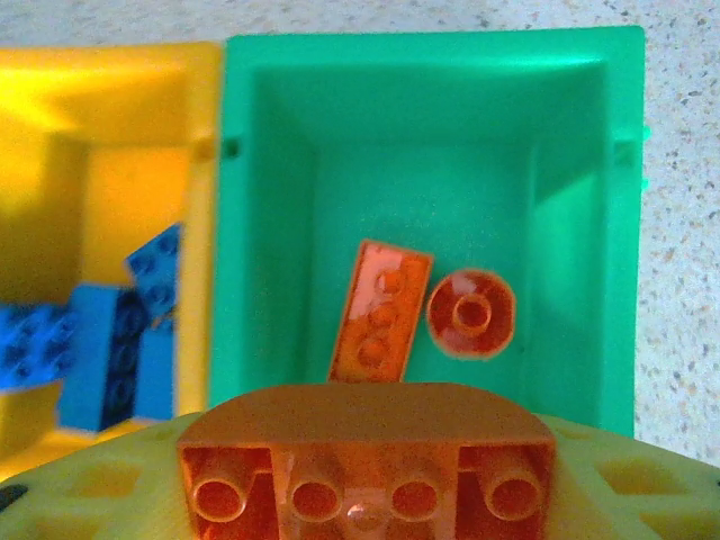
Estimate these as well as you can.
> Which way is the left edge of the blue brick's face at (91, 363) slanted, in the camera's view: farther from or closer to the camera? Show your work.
Normal (right, down, forward): [-0.12, -0.03, -0.99]
Result: Farther
